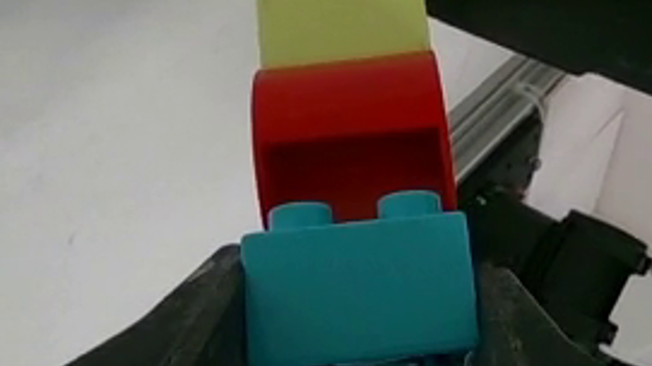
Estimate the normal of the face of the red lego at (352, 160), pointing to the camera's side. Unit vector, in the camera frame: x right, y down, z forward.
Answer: (-0.07, -0.08, -0.99)
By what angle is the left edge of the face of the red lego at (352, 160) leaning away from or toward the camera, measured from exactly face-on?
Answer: Away by 2°.
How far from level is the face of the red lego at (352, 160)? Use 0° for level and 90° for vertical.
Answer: 69°.
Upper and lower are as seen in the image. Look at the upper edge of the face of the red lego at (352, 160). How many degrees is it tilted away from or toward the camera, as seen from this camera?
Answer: Away by 6°.
